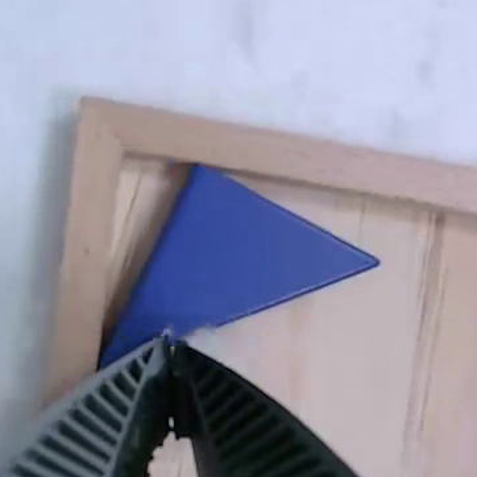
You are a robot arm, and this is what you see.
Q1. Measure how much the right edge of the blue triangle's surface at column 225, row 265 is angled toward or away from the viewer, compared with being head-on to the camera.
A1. 13° away from the viewer

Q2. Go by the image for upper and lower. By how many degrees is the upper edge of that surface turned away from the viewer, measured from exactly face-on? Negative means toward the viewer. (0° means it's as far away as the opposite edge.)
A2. -5

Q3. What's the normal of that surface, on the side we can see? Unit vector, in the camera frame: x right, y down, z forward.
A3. [0.25, 0.04, -0.97]

